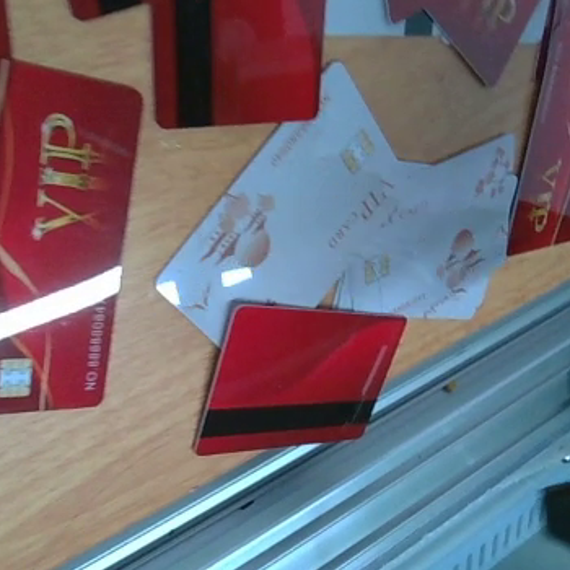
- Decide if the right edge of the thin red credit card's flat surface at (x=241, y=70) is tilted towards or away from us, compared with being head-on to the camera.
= Away.
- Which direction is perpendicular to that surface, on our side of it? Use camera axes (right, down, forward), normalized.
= [0.62, 0.28, -0.73]
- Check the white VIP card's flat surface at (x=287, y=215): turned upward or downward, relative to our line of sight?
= Down.
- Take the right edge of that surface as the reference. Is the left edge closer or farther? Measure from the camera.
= Closer.
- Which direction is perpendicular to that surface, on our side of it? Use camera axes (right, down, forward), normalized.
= [0.62, 0.27, -0.74]
